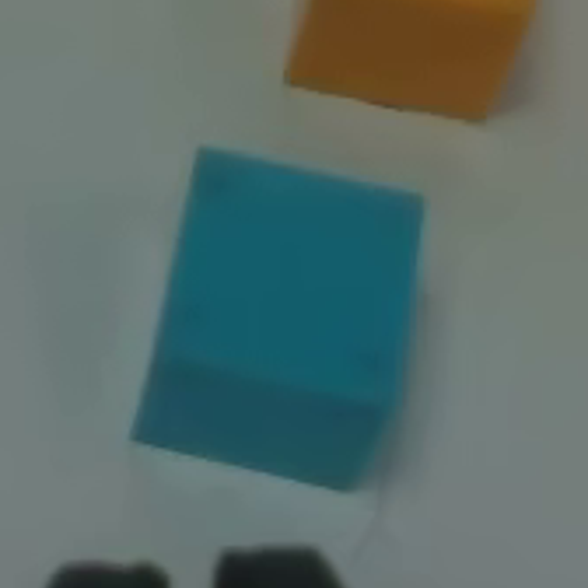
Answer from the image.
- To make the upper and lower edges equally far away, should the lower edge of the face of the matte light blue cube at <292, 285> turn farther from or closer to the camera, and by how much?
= turn it farther from the camera by 23 deg
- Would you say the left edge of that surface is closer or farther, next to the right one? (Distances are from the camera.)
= closer
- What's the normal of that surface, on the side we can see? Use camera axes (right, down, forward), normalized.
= (0.20, -0.37, -0.91)
